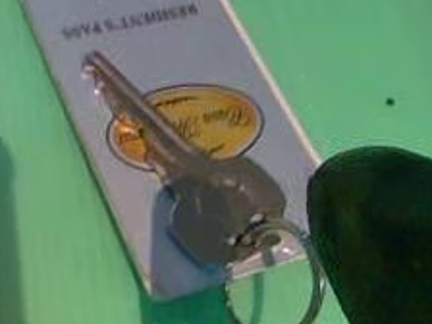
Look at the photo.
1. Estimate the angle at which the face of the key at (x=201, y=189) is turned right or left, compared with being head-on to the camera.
24° right
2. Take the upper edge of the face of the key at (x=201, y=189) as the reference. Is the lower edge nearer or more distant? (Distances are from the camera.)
nearer
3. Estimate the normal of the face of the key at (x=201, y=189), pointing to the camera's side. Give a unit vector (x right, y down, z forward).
(0.39, -0.42, -0.82)
